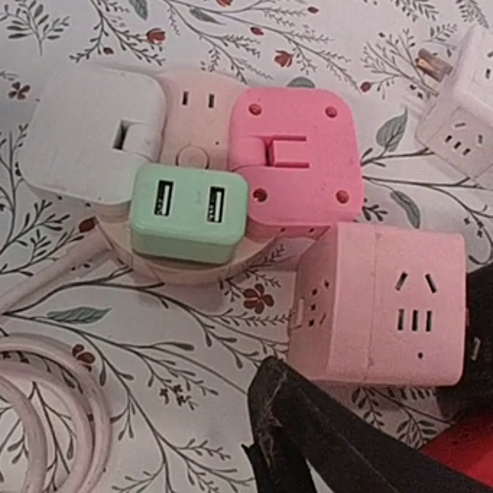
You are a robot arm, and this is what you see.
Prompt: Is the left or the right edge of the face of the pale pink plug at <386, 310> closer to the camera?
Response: the left edge

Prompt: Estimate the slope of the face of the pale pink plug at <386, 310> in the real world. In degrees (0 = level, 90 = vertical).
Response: 1 deg

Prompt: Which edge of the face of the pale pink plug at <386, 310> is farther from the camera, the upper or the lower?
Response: the upper edge

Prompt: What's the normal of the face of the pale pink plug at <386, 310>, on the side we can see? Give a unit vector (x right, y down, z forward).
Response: (0.16, -0.27, -0.95)

